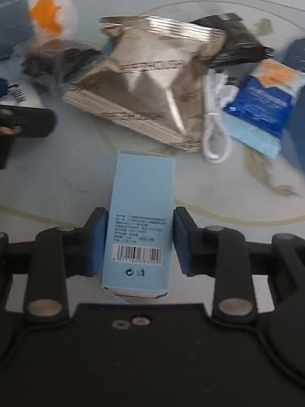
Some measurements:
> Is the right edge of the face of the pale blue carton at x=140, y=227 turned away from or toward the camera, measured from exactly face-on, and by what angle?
3 degrees away.
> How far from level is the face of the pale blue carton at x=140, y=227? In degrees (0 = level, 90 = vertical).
2 degrees.
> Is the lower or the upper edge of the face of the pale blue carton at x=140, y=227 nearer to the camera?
Lower.
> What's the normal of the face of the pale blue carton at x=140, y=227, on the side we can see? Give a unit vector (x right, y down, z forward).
[0.07, -0.37, -0.93]
